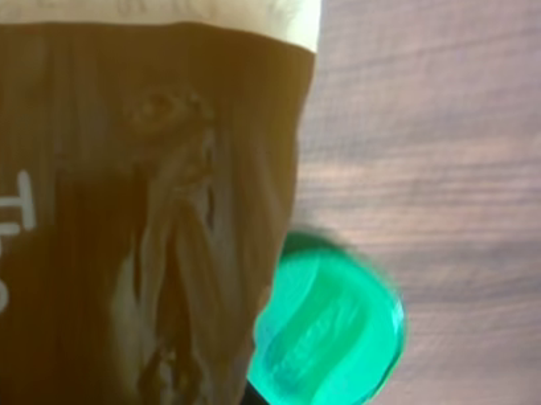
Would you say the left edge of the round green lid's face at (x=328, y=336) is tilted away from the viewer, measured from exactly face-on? No.
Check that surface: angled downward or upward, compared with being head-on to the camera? Down.
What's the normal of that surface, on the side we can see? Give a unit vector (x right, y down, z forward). [0.33, 0.26, -0.91]
